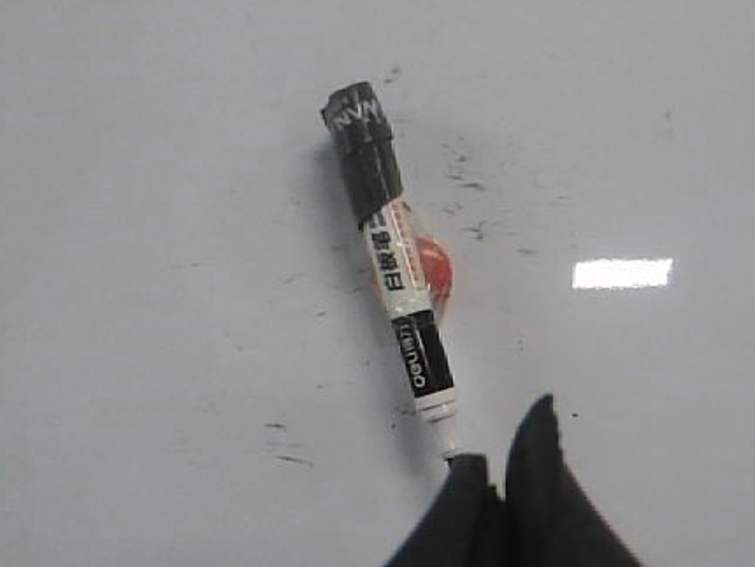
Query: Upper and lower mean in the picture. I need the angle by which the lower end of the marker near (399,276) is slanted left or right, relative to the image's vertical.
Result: 16 degrees right
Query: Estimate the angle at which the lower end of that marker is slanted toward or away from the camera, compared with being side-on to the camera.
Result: 6 degrees toward the camera
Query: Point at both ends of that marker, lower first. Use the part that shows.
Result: (452,458) and (345,86)
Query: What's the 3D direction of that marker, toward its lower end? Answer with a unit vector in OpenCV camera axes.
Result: [0.27, 0.96, -0.10]
